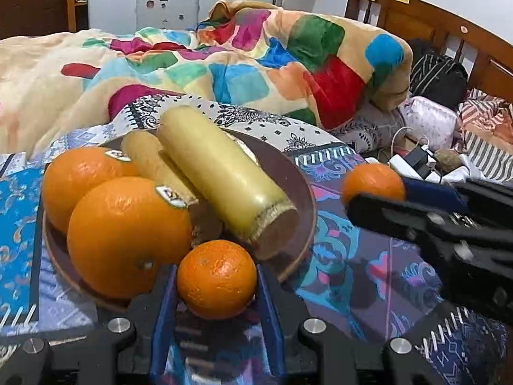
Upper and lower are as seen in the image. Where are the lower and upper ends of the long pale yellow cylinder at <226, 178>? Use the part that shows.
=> <285, 245> and <165, 111>
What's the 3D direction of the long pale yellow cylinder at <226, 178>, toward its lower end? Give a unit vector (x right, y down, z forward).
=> x=0.61, y=0.66, z=-0.43
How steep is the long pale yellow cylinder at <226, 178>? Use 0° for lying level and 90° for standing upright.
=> 9 degrees
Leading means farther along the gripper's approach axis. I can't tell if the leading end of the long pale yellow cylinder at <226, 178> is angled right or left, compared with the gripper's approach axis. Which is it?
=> Left
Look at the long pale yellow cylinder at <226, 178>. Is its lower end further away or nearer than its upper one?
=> Nearer
